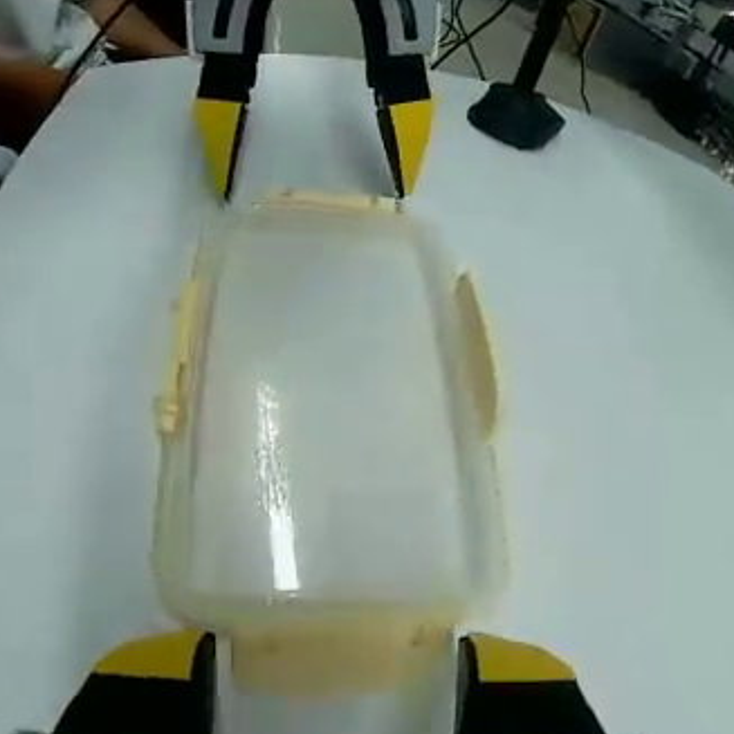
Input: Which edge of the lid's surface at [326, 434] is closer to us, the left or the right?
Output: the left edge
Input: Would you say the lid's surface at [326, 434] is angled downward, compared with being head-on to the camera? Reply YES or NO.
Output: NO
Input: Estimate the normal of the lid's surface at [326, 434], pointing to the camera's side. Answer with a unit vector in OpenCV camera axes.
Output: [0.20, -0.54, -0.81]
